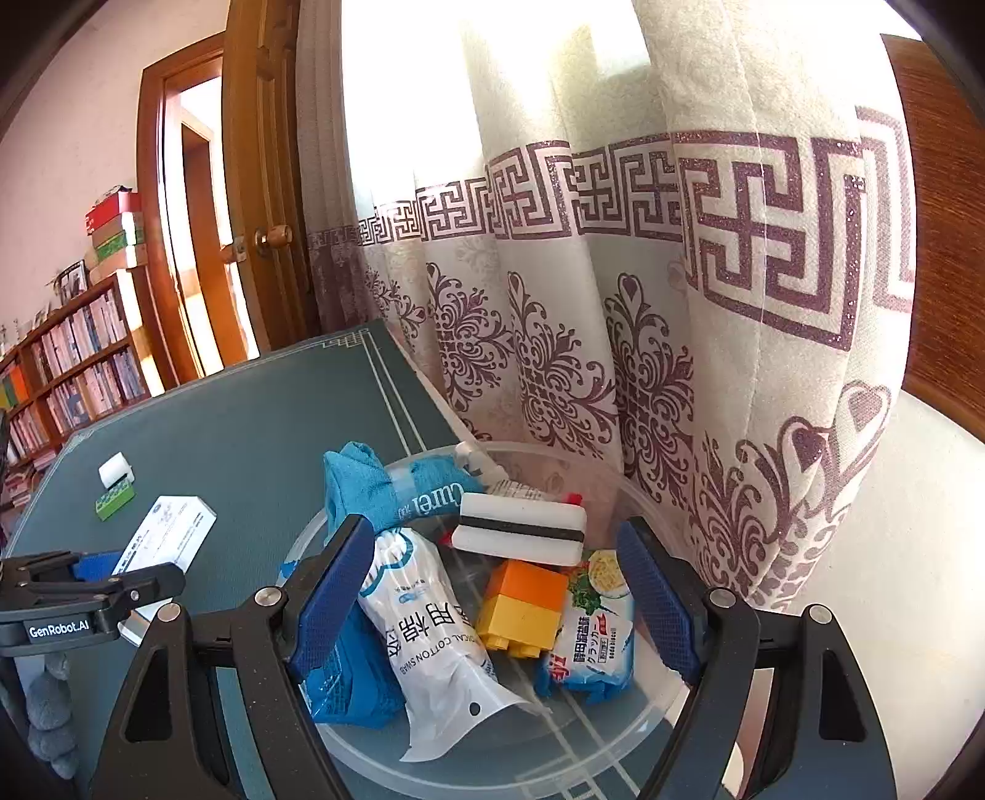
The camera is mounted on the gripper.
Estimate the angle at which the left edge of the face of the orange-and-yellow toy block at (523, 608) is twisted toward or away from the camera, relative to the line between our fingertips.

toward by 16 degrees

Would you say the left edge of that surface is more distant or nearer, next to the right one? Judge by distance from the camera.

nearer

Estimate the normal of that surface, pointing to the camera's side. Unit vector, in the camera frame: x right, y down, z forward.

x=0.28, y=-0.59, z=-0.76

